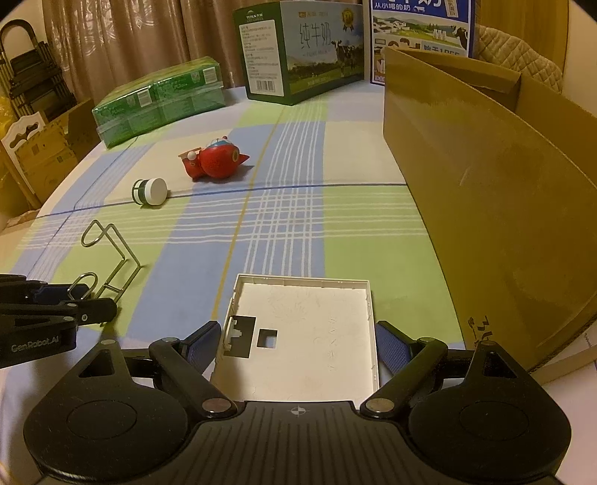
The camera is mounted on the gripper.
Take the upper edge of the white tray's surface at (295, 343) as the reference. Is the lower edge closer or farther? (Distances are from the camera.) Closer.
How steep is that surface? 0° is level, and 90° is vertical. 3°.
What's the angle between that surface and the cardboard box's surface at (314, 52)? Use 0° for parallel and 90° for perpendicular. 87°.
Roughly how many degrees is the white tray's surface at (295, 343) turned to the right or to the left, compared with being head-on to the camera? Left by 2°.
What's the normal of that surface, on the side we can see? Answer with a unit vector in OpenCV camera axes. x=-0.03, y=-0.70, z=-0.72
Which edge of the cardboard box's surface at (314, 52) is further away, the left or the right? Right.
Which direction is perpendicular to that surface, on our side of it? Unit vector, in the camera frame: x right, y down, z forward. x=0.76, y=0.42, z=-0.50
